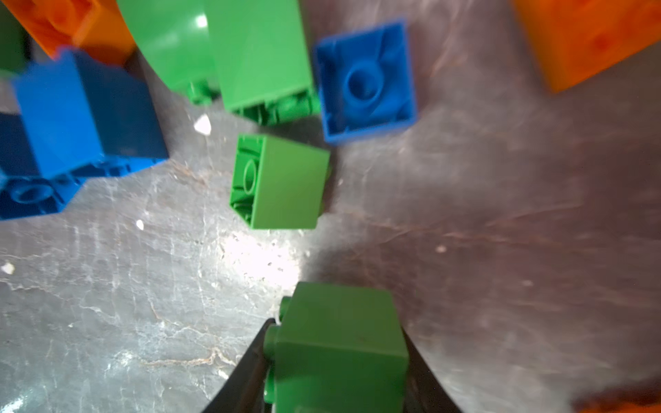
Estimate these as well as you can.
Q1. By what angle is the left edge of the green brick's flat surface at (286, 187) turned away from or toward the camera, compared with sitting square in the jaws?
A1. 35 deg toward the camera.

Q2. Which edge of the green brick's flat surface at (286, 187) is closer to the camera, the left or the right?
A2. The left edge.

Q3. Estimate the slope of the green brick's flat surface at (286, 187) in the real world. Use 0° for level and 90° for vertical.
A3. 45 deg.

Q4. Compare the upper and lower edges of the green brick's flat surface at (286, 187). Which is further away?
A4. The lower edge.

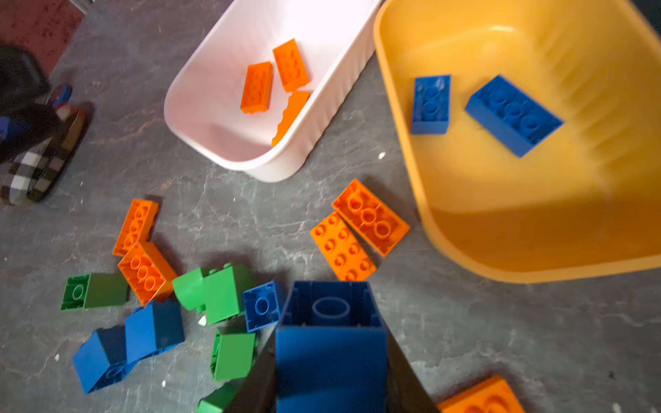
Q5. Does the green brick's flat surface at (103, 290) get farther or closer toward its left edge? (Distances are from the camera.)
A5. Closer.

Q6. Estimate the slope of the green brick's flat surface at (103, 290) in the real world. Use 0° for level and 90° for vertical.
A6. 87 deg.

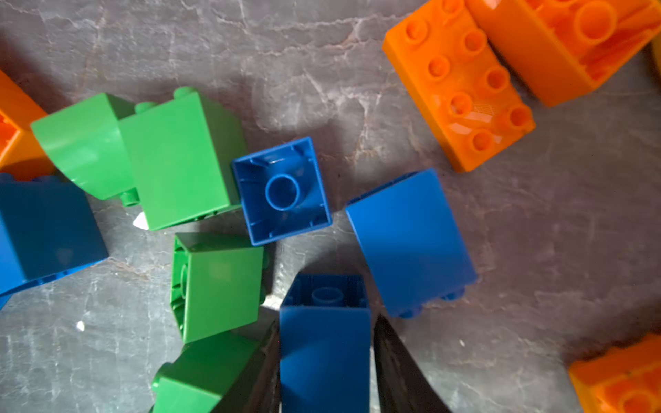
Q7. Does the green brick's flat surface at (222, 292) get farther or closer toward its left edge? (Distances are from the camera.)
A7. Closer.

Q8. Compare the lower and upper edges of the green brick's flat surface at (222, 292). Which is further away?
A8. The lower edge.

